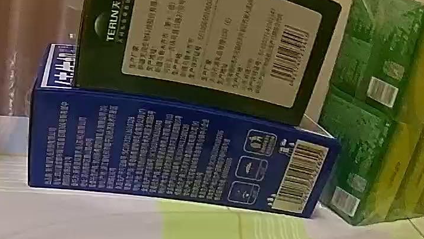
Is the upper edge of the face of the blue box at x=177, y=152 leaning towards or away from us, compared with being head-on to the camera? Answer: towards us
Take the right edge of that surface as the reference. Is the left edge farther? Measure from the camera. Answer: no
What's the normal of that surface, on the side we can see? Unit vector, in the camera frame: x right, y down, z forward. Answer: x=0.28, y=0.32, z=-0.91
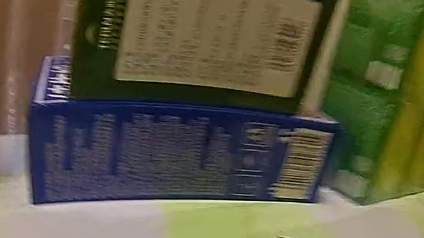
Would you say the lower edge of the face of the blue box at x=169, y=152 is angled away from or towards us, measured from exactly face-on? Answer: away from us
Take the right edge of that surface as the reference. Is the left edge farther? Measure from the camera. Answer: no
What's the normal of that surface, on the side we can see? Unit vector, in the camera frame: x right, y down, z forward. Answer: x=0.30, y=0.30, z=-0.91
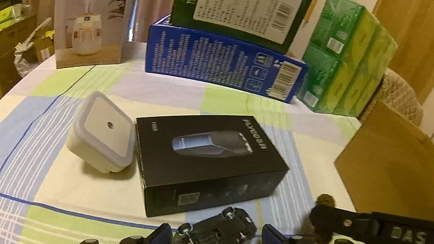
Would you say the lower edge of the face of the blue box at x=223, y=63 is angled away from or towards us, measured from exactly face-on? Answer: away from us
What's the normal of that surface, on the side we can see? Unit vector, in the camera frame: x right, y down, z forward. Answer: x=0.03, y=0.57, z=-0.82
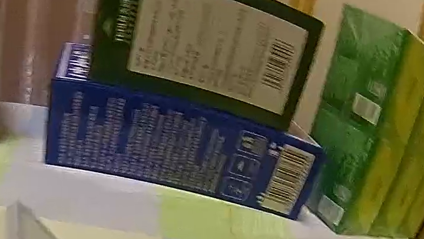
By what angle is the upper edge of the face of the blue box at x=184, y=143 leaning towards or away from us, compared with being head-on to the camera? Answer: 21° towards us
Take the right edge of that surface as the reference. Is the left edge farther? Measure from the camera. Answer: no
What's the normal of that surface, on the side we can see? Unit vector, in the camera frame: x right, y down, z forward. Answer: x=0.23, y=0.30, z=-0.92
